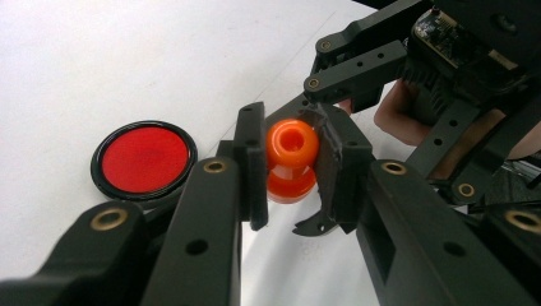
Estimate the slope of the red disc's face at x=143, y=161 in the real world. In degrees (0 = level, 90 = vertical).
1 degree.
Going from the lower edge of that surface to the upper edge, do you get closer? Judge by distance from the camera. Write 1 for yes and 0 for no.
0
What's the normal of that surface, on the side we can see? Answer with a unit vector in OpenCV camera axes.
(0.15, -0.59, -0.79)
